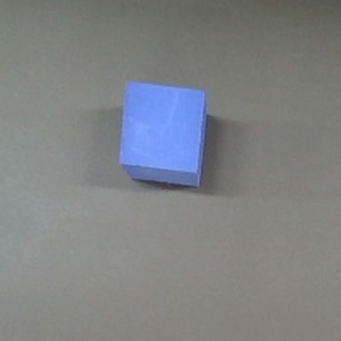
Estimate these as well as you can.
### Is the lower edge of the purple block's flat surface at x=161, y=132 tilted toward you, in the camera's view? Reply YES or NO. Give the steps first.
Normal (right, down, forward): x=-0.09, y=-0.18, z=-0.98
Result: YES

